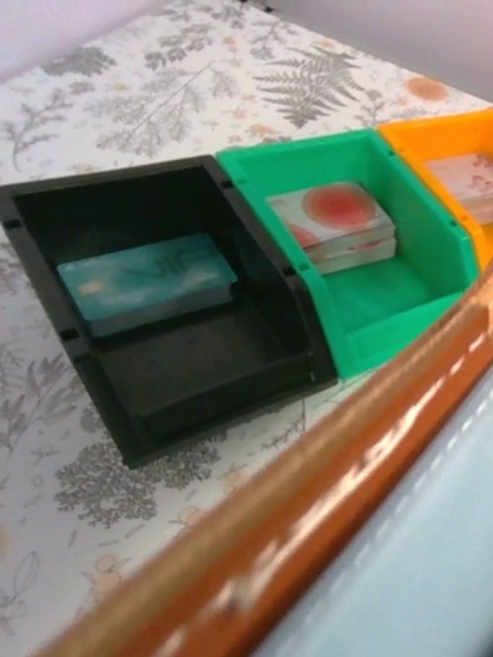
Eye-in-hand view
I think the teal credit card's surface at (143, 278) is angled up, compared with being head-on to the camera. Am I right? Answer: yes
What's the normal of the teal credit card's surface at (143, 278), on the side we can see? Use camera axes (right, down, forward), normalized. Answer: x=-0.08, y=-0.60, z=-0.80
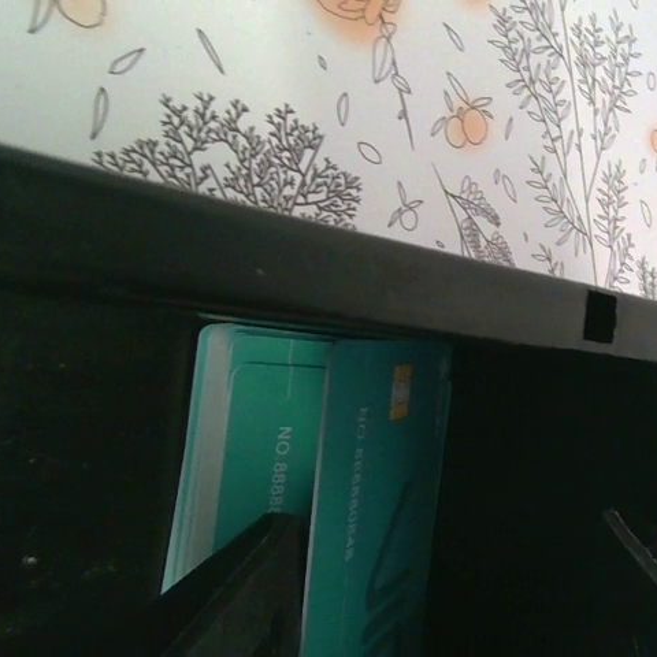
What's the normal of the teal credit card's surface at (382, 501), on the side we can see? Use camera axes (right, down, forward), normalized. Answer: x=0.49, y=0.14, z=-0.86
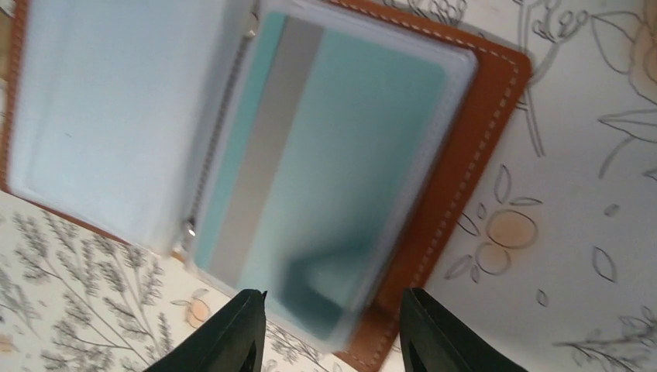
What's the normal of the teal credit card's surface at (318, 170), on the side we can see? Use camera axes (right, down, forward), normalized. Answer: x=-0.29, y=0.13, z=-0.95
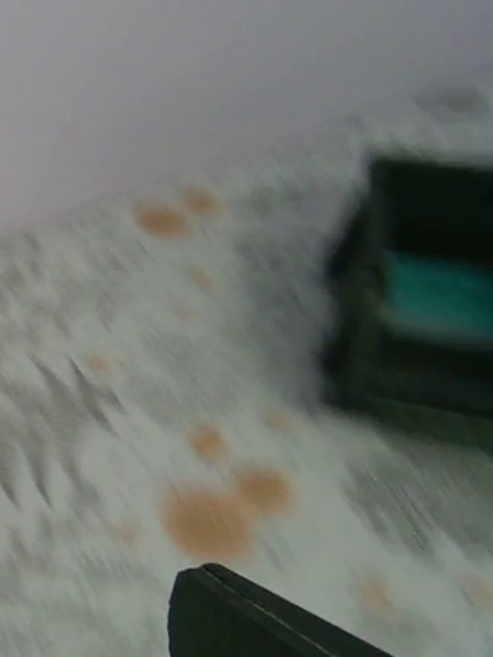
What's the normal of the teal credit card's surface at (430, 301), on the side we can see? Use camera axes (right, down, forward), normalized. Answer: x=0.32, y=-0.57, z=-0.76
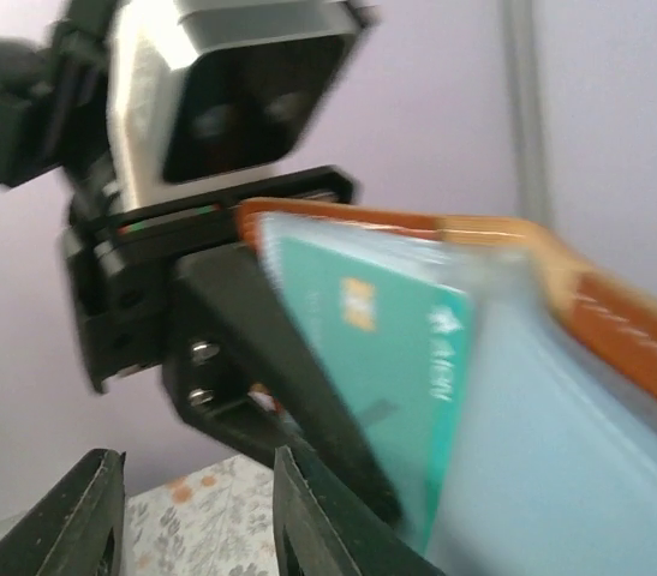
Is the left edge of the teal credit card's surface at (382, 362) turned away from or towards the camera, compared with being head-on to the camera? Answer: away from the camera
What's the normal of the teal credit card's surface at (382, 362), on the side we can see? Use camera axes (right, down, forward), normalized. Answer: x=-0.72, y=0.22, z=-0.66
